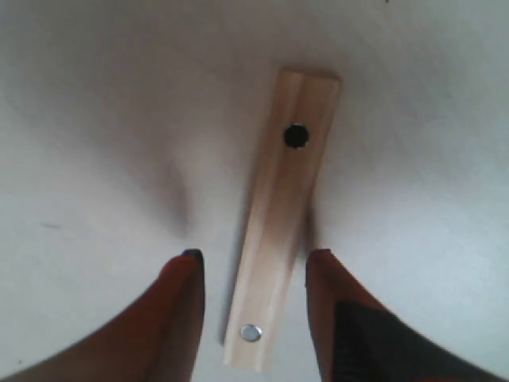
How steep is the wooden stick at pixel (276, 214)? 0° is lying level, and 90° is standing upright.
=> 2 degrees
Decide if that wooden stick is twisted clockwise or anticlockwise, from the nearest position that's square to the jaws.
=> Clockwise
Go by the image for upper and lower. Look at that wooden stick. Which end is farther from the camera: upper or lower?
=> Lower
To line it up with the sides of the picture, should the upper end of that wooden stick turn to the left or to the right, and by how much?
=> Turn it left by 12 degrees
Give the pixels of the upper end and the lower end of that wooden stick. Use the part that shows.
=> (307, 71) and (242, 368)
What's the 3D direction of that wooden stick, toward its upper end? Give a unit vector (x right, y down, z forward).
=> [0.18, -0.91, -0.37]
